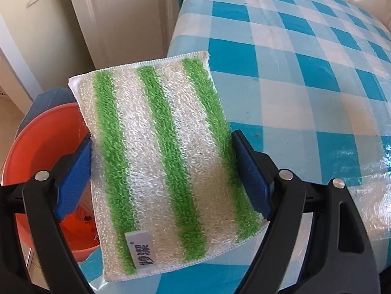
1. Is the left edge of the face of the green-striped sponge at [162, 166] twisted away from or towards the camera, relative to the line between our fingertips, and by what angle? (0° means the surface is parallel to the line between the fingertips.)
towards by 4°
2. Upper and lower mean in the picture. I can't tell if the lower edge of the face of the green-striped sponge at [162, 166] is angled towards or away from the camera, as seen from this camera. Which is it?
towards
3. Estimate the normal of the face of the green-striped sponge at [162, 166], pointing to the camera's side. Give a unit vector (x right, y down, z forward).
x=0.23, y=-0.25, z=-0.94
